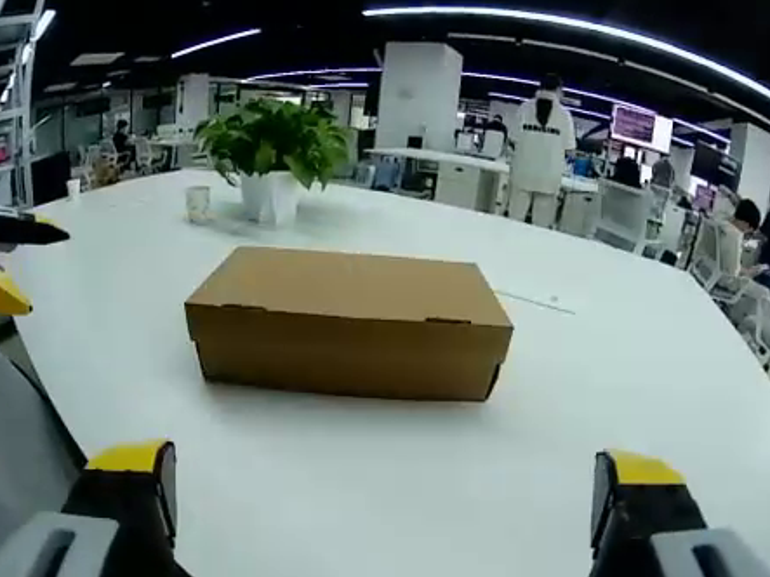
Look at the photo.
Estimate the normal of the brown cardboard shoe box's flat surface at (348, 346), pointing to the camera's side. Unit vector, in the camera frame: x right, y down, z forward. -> (0.01, 0.46, -0.89)
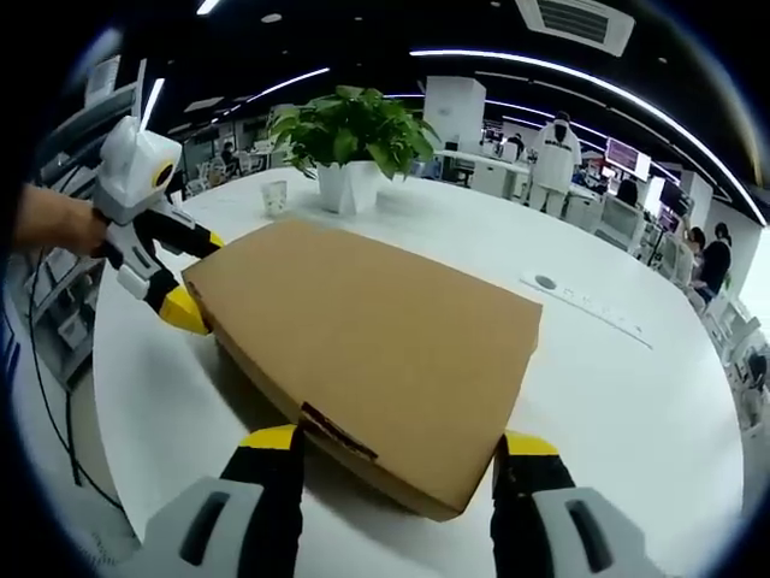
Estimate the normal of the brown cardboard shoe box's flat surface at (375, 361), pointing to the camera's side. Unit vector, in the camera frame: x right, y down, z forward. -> (0.01, -0.81, -0.58)
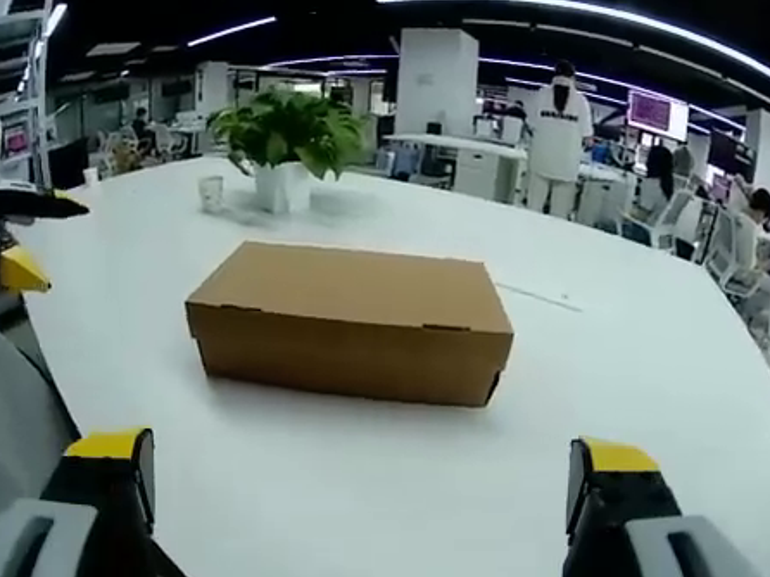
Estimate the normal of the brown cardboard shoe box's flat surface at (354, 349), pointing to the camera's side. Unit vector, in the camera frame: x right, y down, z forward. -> (-0.05, 0.49, -0.87)
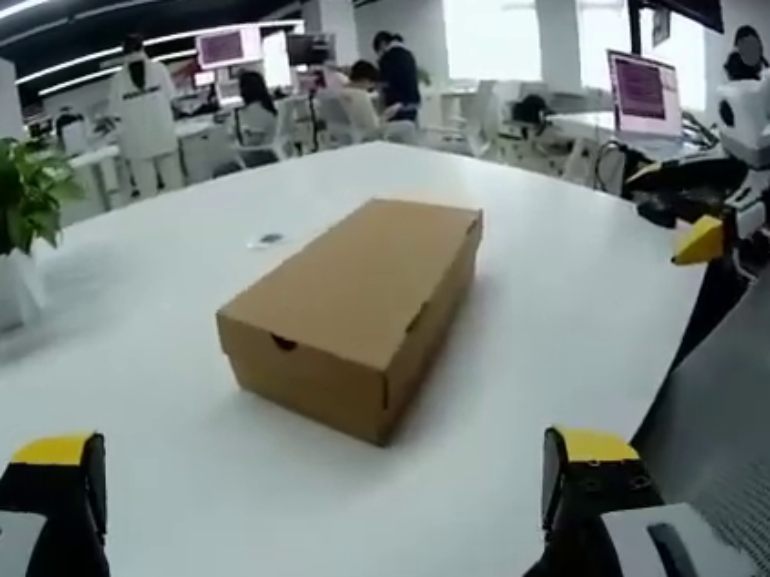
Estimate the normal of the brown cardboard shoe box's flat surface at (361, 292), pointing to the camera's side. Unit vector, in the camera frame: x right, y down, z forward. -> (-0.03, -0.85, -0.53)
